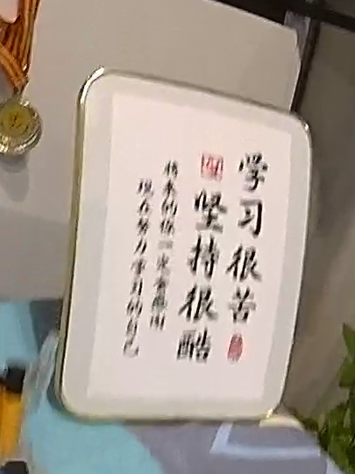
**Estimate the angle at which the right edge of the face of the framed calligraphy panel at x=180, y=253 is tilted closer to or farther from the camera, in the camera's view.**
farther from the camera by 26°

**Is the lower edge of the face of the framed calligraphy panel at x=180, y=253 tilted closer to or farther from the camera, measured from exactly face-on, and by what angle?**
farther from the camera by 4°

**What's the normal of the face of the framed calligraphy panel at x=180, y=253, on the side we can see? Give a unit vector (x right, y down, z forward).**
(0.43, 0.04, -0.90)

